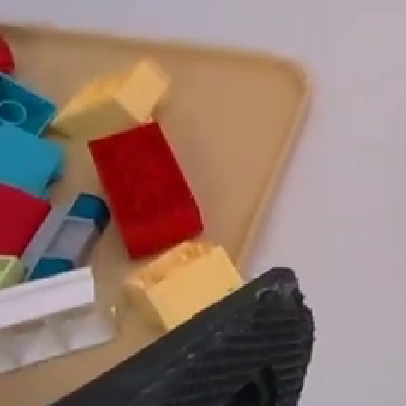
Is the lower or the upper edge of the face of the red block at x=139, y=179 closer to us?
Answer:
lower
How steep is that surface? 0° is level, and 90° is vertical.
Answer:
2°
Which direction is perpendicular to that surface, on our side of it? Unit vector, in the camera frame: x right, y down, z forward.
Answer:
(-0.20, -0.59, -0.79)
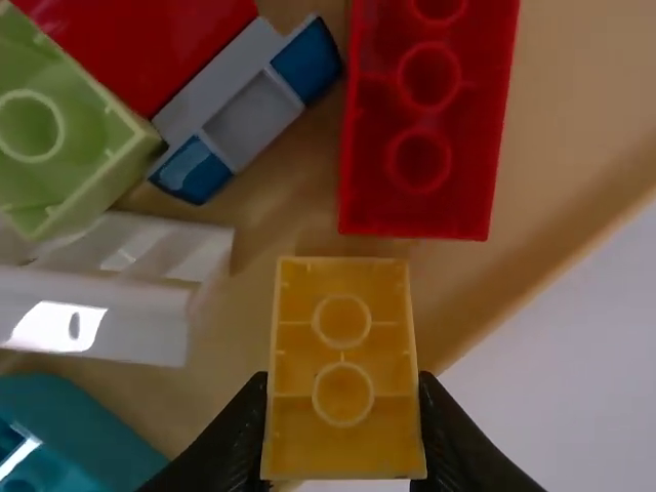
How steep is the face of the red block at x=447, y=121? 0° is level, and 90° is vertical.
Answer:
4°
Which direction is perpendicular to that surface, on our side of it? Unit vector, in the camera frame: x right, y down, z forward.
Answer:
(0.01, 0.17, -0.99)
